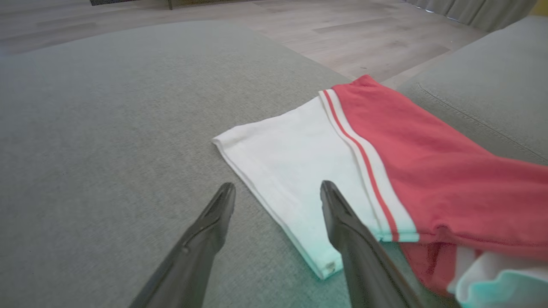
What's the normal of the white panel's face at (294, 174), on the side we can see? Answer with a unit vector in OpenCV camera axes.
[0.02, -0.70, -0.72]
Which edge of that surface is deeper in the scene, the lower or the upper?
Upper.
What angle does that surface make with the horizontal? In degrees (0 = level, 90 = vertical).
2°.
